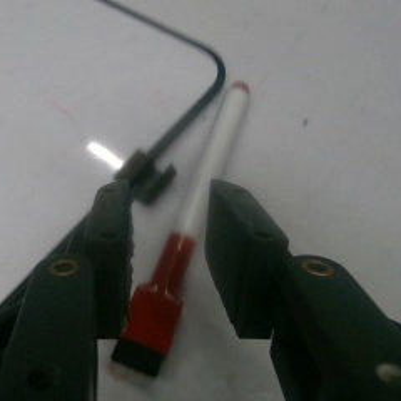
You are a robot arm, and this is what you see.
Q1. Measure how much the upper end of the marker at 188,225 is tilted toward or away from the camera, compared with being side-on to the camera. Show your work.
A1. Ends: upper 242,82; lower 133,369
Axis, lower to upper (right, down, forward): (0.30, -0.81, 0.50)
Result: 31° away

